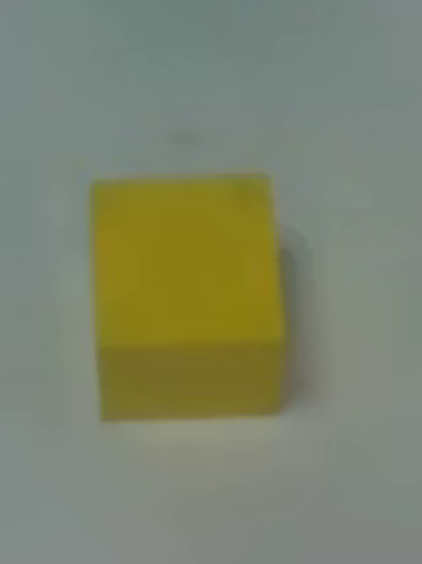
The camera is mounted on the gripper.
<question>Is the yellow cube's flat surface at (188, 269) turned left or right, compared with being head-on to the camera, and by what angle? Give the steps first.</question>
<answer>Normal (right, down, forward): x=0.03, y=-0.45, z=-0.89
Result: Right by 1 degree.</answer>
